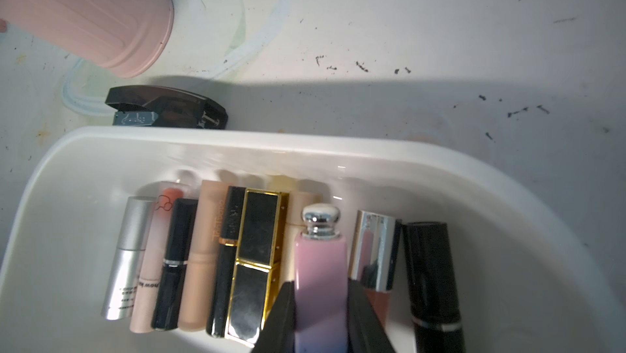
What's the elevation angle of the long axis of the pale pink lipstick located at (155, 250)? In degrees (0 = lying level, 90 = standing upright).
1°
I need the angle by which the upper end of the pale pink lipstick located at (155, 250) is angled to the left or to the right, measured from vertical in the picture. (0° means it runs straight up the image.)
right by 11°
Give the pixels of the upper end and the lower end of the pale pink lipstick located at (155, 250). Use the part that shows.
(168, 182) and (139, 333)
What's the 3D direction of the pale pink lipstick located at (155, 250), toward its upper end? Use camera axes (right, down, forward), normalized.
(0.10, -0.99, 0.10)
